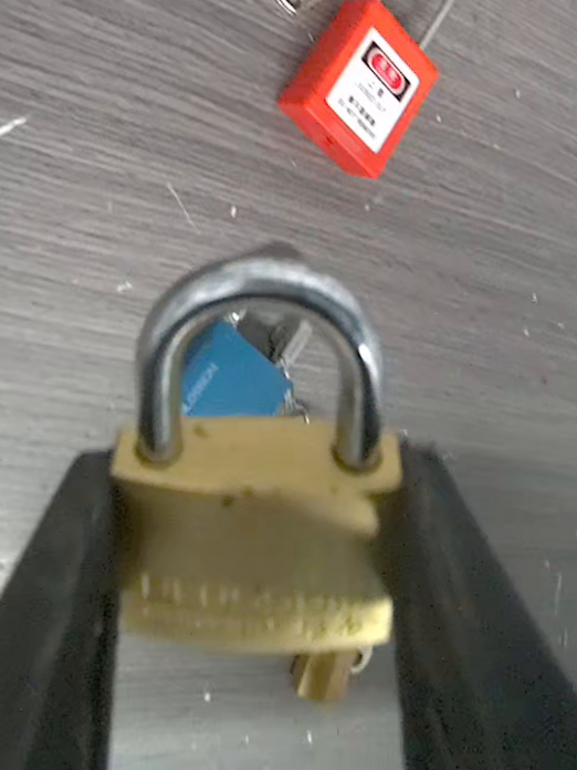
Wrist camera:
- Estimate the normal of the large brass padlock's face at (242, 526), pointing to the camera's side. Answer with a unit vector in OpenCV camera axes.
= [-0.02, 0.54, -0.84]
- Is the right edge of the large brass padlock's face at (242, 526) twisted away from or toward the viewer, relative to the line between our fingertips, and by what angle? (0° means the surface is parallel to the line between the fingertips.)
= Toward by 4 deg
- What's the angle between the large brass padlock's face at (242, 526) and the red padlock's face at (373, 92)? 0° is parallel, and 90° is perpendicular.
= 33 deg
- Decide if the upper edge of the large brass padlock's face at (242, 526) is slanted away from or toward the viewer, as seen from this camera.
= Toward
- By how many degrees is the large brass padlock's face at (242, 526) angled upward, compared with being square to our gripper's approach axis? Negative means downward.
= 15
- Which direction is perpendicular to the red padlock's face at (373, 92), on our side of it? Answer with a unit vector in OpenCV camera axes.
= [0.51, 0.33, -0.80]
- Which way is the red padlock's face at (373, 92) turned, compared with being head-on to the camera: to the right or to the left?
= Right
